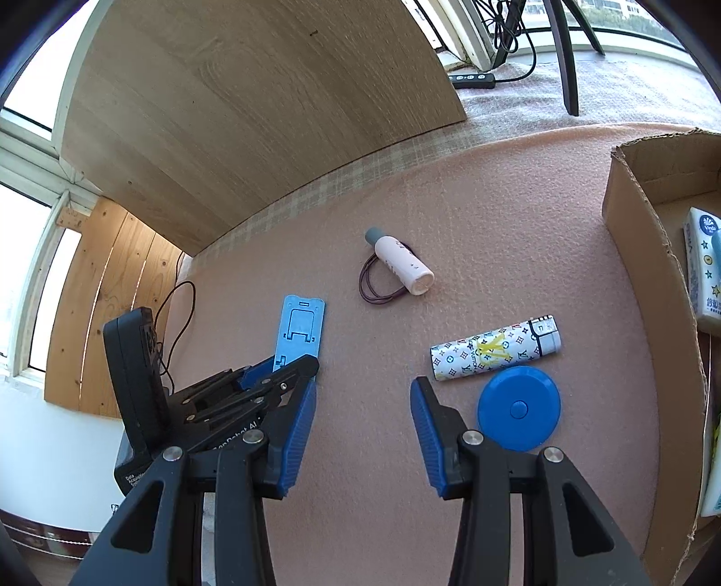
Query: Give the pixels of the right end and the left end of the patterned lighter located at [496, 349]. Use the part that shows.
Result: [558, 330] and [432, 366]
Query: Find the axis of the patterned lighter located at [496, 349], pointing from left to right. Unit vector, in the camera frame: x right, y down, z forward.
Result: (0.83, -0.32, -0.45)
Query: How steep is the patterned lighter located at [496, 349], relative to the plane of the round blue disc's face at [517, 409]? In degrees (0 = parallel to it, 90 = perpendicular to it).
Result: 0°
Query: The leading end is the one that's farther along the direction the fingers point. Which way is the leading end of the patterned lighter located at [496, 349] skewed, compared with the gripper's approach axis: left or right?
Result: Left
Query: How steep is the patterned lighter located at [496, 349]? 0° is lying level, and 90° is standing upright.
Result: 0°
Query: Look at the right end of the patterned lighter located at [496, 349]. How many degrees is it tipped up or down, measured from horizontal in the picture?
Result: Up by 16°
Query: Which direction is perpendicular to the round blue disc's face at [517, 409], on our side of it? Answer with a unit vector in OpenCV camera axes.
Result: (-0.55, -0.31, -0.78)
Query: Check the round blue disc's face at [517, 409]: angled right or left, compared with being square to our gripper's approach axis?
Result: Left
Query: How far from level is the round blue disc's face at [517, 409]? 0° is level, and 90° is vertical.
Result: 1°
